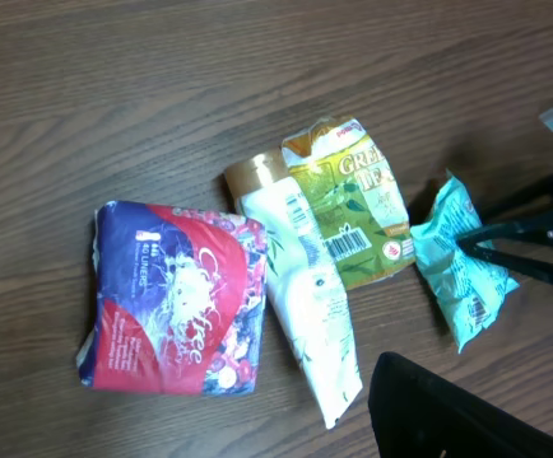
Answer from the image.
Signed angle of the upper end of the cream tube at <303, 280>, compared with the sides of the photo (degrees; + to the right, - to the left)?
-19
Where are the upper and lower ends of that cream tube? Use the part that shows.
<260, 154> and <352, 423>
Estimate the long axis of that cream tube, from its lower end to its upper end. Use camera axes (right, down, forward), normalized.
x=-0.31, y=-0.95, z=-0.04
